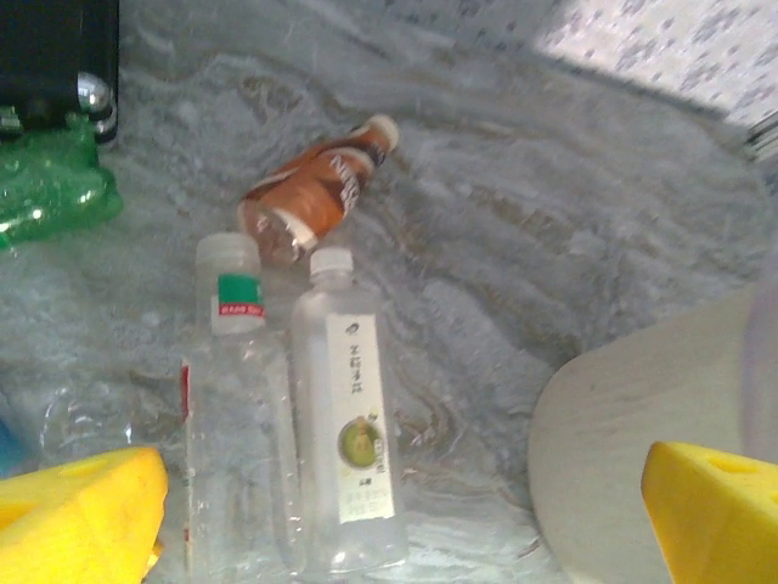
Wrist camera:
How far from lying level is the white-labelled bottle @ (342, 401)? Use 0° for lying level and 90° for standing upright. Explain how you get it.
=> Ends: lower (358, 575); upper (328, 248)
Axis, upper to lower (right, down, forward): [0.12, 0.93, -0.34]
Up: [0.36, -0.32, -0.88]
Result: 2°.
